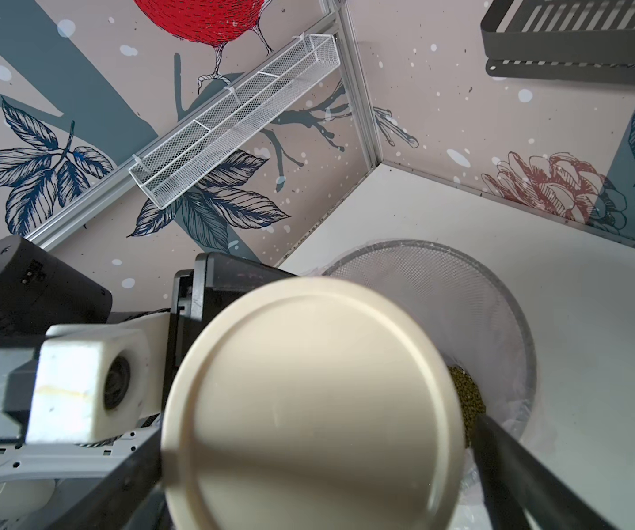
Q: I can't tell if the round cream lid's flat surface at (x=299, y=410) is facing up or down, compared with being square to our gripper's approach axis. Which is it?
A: Up.
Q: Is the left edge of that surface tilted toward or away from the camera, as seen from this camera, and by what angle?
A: Away by 7 deg.
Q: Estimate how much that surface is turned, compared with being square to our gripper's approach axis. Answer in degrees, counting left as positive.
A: 1
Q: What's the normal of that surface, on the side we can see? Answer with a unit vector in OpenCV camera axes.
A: (-0.06, -0.09, -0.99)
